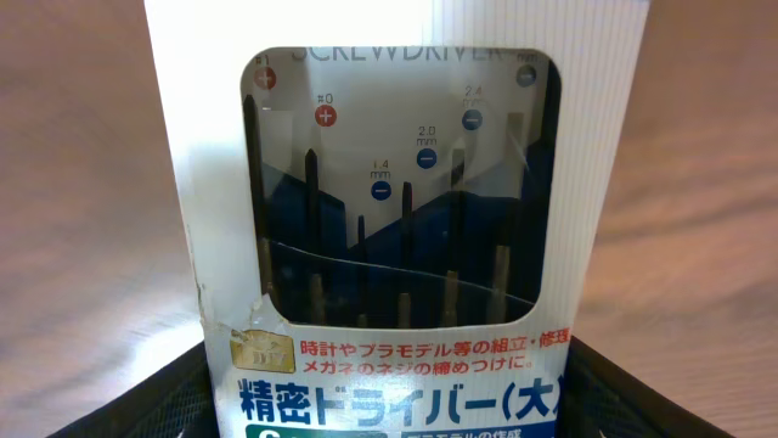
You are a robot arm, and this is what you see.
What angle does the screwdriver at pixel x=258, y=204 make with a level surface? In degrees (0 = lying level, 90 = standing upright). 6°
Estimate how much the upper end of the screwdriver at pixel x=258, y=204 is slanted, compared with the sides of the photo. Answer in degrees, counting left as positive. 5
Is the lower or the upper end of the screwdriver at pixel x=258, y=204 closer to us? the upper end
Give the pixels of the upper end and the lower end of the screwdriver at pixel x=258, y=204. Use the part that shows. x=248, y=95 and x=269, y=311
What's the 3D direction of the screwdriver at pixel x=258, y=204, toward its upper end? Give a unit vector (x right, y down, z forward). [0.00, -0.96, -0.27]
